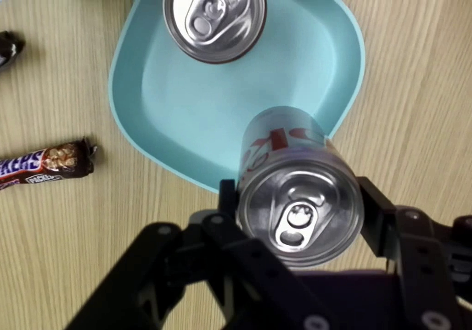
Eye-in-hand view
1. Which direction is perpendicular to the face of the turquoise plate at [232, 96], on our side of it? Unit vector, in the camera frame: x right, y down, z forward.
x=-0.04, y=0.36, z=-0.93
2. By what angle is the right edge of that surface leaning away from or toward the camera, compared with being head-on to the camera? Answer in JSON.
{"direction": "toward", "degrees": 3}
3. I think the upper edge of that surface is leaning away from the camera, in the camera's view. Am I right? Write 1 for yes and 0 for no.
0
